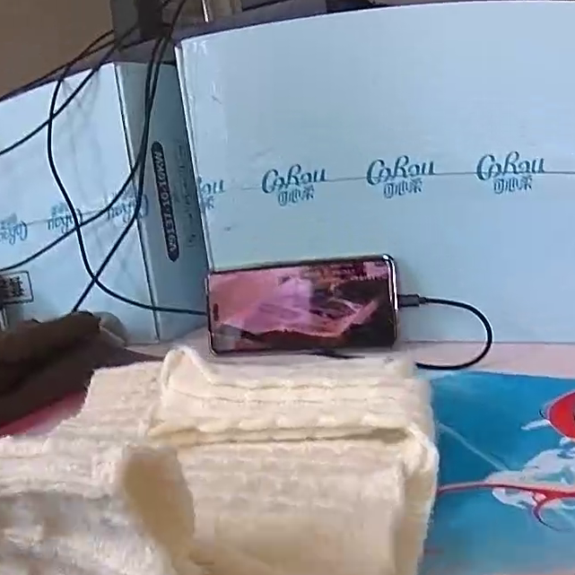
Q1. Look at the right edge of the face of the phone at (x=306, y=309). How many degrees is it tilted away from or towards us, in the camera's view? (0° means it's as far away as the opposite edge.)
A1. 15 deg towards us

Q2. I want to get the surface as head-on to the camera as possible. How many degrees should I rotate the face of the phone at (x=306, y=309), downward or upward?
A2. turn it 1 deg downward

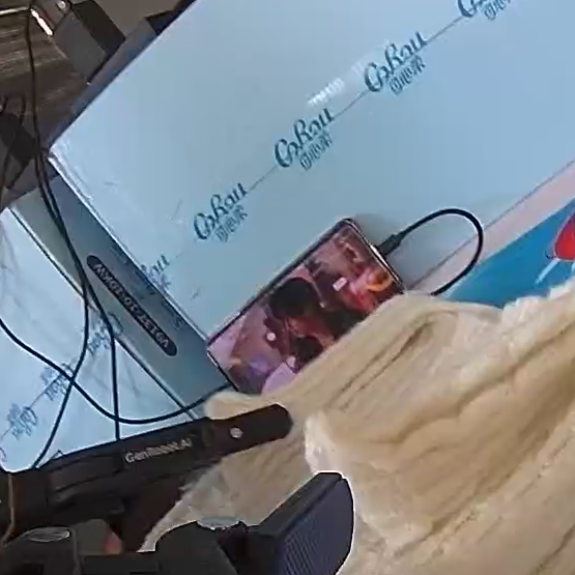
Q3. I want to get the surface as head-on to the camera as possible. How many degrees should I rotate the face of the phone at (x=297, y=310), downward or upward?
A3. turn it 8 deg upward

